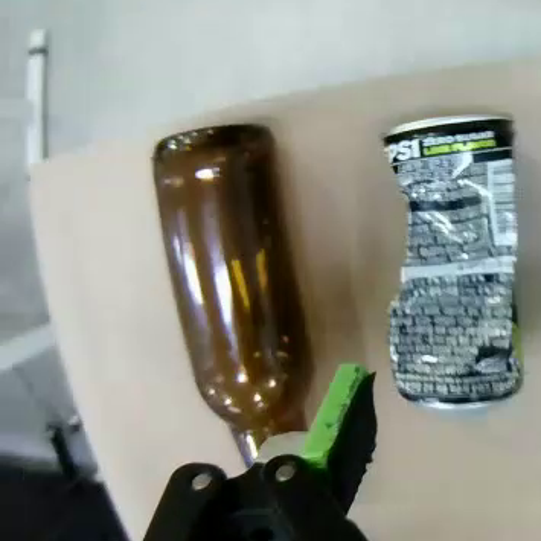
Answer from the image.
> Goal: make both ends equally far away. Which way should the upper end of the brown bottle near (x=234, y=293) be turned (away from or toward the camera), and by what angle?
Turn it away from the camera by 11°
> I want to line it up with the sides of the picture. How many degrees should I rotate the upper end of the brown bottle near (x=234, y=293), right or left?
Turn it right by 10°
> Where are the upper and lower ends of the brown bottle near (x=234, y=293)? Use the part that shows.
(x=213, y=127) and (x=271, y=456)
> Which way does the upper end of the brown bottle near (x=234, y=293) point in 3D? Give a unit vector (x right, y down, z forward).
x=-0.16, y=-0.98, z=-0.14
